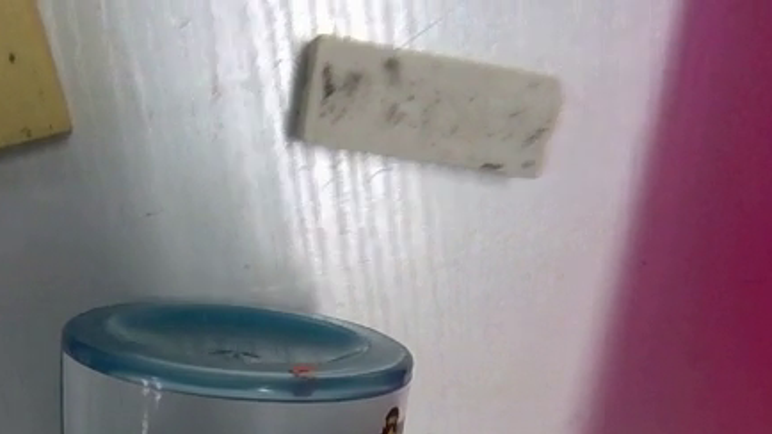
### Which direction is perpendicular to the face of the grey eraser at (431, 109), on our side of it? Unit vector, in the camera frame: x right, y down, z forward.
(0.28, 0.16, -0.95)

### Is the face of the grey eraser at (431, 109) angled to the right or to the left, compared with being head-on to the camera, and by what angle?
right by 19°

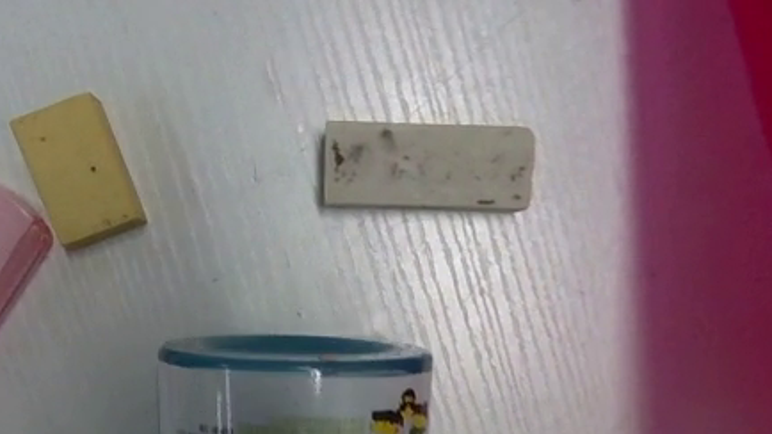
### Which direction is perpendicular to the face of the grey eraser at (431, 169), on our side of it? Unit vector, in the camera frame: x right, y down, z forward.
(0.10, -0.06, -0.99)

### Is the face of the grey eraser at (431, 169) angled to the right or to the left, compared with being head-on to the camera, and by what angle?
right by 9°

